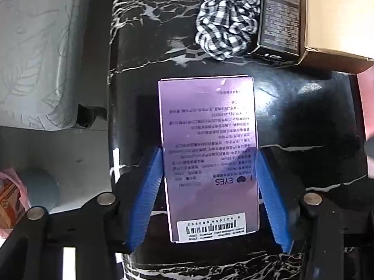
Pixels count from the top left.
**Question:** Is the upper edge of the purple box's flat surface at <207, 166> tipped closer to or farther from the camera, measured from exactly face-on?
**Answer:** Closer to the camera.

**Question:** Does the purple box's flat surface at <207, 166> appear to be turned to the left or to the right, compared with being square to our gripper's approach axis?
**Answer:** To the right.

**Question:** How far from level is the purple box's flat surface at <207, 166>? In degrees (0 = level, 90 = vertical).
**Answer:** 4°.

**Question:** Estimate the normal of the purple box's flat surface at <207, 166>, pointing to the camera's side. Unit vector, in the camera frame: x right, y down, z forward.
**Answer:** (0.07, 0.16, -0.98)

